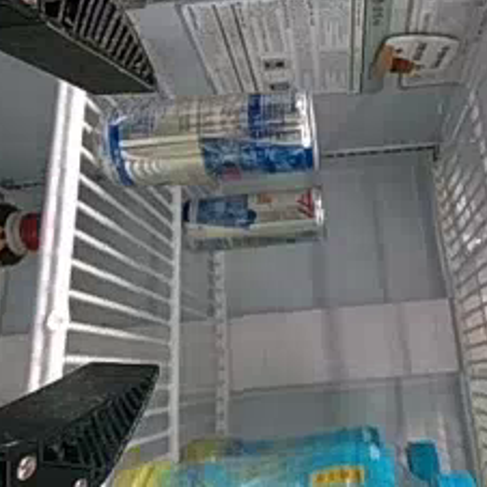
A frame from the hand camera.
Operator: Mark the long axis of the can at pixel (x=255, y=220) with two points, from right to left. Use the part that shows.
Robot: (x=322, y=213) and (x=184, y=228)
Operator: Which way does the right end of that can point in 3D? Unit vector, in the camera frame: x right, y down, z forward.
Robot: x=0.98, y=-0.11, z=-0.16
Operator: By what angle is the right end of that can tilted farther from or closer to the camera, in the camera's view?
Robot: 8 degrees closer
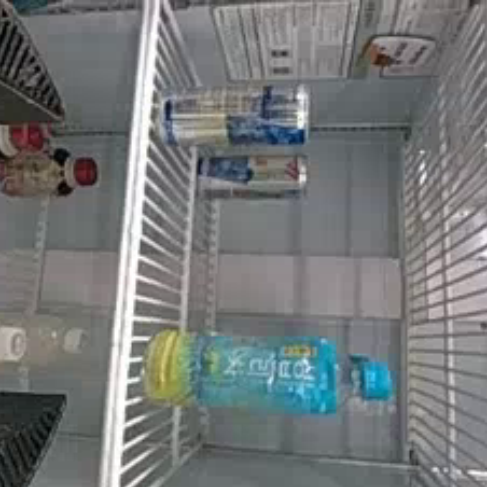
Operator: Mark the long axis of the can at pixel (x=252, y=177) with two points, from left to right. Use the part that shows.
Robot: (x=199, y=177) and (x=307, y=176)
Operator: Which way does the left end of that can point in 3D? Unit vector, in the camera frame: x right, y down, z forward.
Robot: x=-0.99, y=0.00, z=0.10
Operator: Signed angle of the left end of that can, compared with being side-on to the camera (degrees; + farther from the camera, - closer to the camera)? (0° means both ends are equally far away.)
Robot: 5
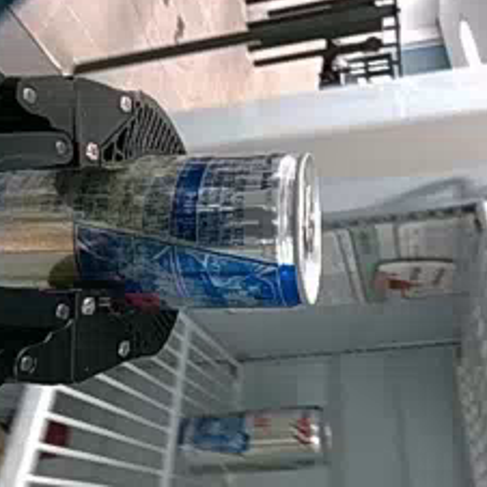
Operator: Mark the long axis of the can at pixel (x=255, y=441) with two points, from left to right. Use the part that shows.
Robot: (x=178, y=449) and (x=328, y=434)
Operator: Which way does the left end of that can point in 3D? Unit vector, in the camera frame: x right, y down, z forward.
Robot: x=-0.96, y=0.13, z=0.26
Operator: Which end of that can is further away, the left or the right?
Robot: left
